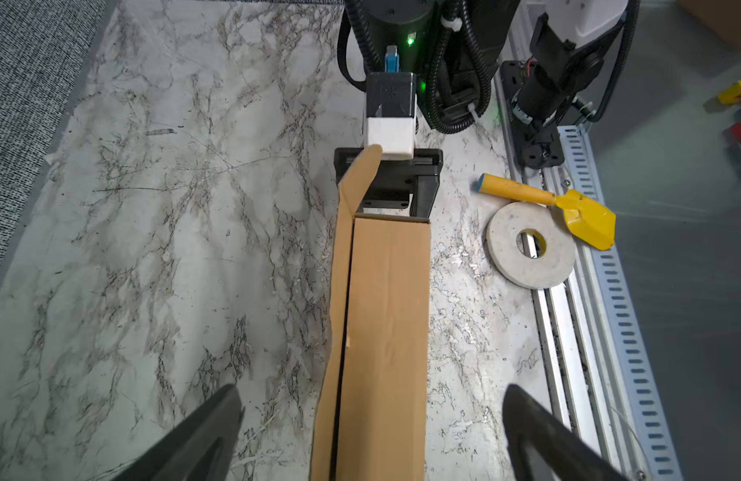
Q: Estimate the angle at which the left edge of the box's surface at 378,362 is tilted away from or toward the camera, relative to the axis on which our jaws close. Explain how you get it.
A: Normal (right, down, forward): [0.09, -0.23, -0.97]
Line between the fingertips: [1.00, 0.00, 0.02]
Result: 4° toward
